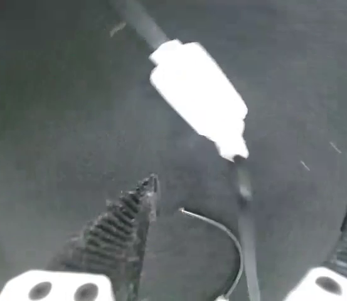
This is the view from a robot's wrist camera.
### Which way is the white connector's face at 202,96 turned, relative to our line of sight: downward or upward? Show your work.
Normal (right, down, forward): [-0.01, 0.48, -0.88]
Result: downward

